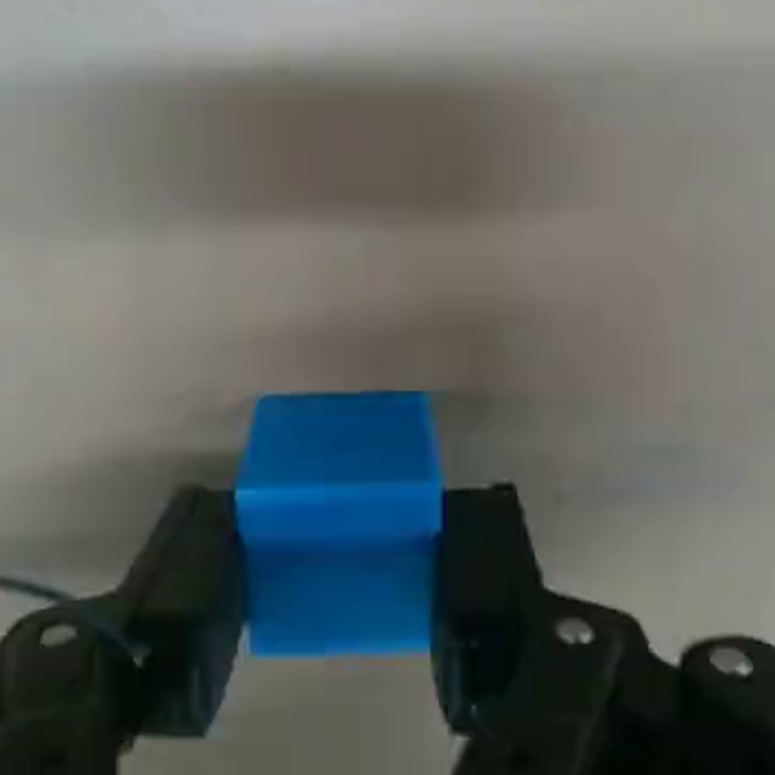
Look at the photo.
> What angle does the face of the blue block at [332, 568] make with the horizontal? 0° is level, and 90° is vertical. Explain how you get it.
Normal (right, down, forward): (-0.01, 0.40, -0.91)
Up: (0.04, 0.43, -0.90)
Result: 3 deg
